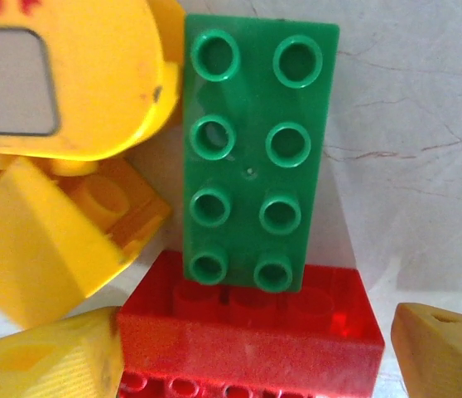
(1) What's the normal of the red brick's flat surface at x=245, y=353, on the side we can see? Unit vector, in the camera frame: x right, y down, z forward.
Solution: (-0.14, 0.25, -0.96)
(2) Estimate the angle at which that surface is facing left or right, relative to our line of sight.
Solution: left by 7°
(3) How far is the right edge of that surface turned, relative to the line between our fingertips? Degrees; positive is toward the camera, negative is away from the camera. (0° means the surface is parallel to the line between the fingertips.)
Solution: 4
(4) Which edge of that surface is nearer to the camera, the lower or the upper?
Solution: upper
